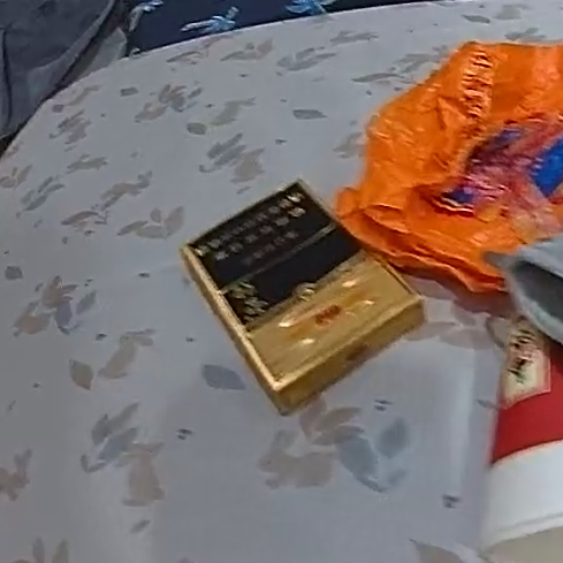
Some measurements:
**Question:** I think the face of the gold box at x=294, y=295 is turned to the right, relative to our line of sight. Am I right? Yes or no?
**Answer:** no

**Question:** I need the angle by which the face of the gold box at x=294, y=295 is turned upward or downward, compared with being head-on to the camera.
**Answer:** upward by 48°

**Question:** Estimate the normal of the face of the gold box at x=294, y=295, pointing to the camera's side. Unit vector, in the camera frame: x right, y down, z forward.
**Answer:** (-0.29, -0.72, -0.63)

